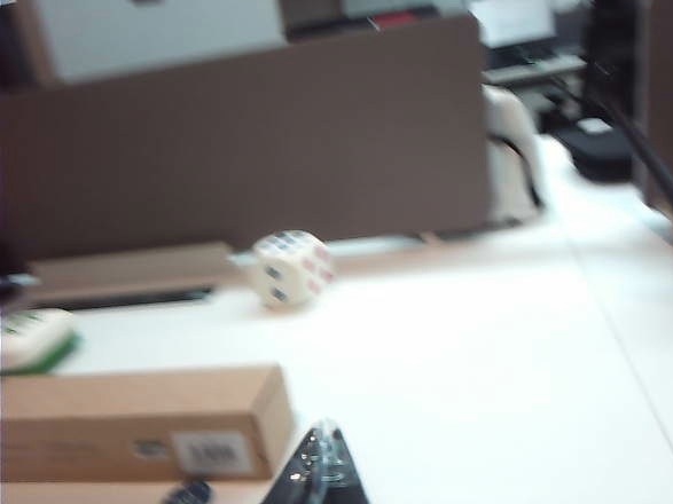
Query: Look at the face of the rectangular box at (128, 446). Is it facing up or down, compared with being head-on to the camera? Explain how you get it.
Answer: Normal (right, down, forward): x=-0.22, y=0.35, z=-0.91
Result: Down
